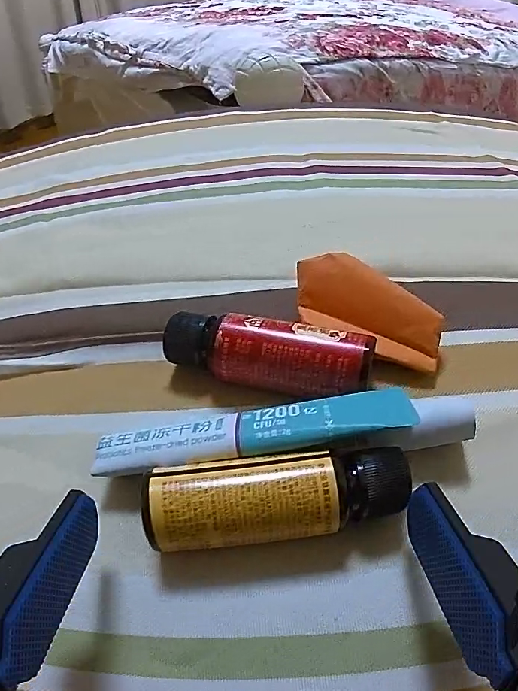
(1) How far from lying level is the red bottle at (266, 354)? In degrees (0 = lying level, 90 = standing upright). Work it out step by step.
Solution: Ends: right (371, 374); left (161, 336)
Axis, left to right (right, down, forward): (0.94, 0.17, -0.29)
Up: (-0.06, -0.68, -0.73)
Result: 3 deg
